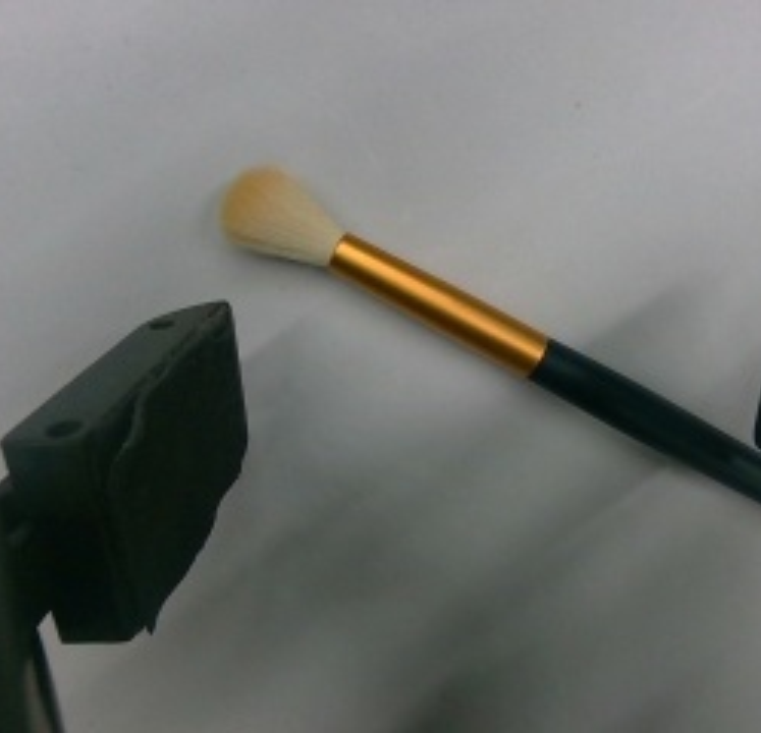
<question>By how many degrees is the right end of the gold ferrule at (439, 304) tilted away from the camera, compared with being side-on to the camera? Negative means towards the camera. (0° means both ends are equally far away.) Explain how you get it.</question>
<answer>Ends: right (540, 359); left (336, 248)
Axis, left to right (right, down, forward): x=0.89, y=0.46, z=0.02
Result: 3</answer>
